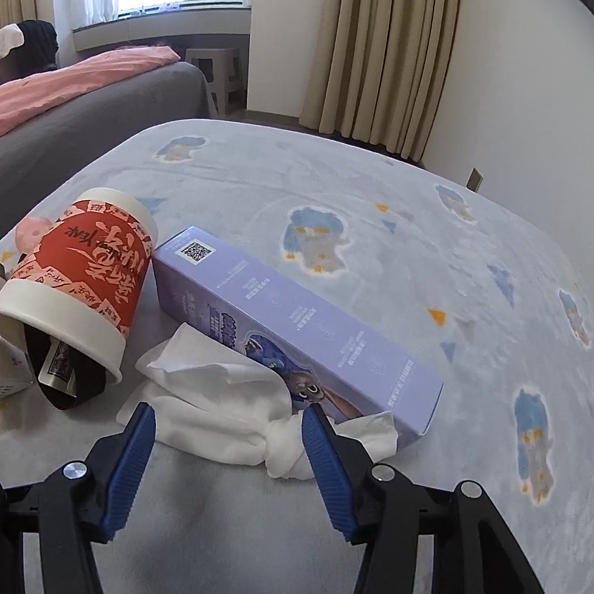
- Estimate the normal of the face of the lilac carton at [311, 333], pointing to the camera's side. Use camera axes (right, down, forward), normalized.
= (0.18, -0.66, -0.73)
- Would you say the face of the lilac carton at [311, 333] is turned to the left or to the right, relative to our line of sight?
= To the right
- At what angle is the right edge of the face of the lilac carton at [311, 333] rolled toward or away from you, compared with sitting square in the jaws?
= 0°
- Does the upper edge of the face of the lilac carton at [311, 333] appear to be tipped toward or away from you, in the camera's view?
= Away from me
